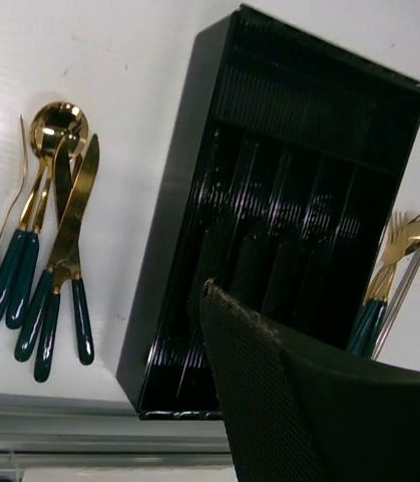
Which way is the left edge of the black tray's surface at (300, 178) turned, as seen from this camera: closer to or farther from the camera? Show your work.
Normal (right, down, forward): (0.50, 0.28, -0.82)
Result: closer
